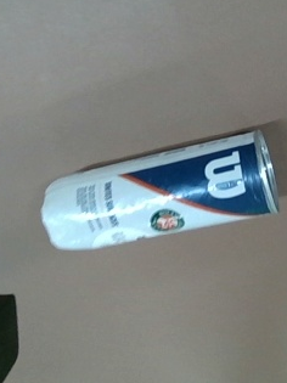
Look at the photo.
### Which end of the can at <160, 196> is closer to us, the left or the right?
The right end.

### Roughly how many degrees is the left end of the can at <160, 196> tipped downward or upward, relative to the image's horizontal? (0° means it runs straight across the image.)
14° downward.

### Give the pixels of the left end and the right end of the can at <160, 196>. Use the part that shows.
<43, 225> and <272, 168>

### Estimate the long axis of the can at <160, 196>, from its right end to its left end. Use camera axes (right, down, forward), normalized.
(-0.91, 0.23, 0.35)

